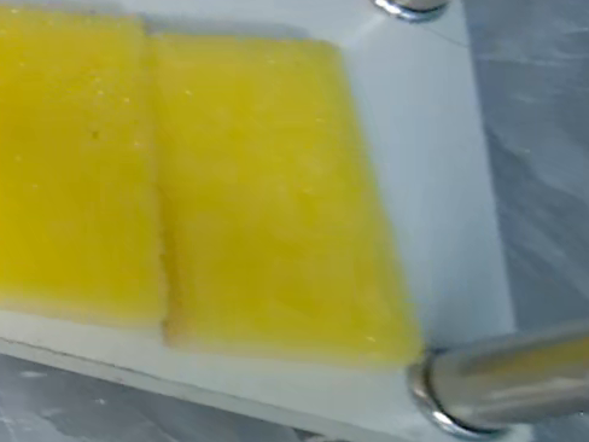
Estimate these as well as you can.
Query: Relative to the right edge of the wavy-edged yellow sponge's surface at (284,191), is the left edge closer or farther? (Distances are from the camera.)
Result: Closer
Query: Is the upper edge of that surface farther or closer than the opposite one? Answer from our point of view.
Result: Farther
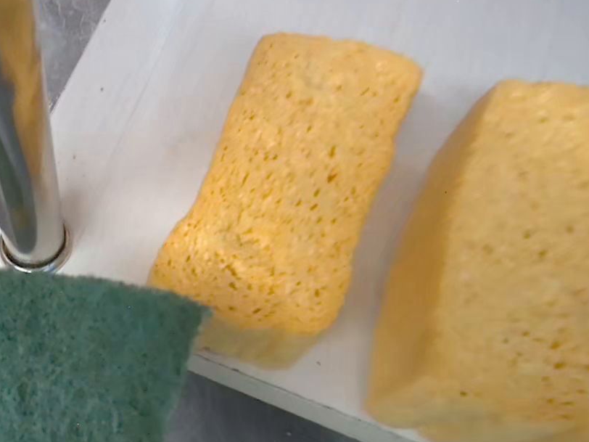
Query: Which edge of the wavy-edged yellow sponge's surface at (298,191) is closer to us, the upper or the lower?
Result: Lower
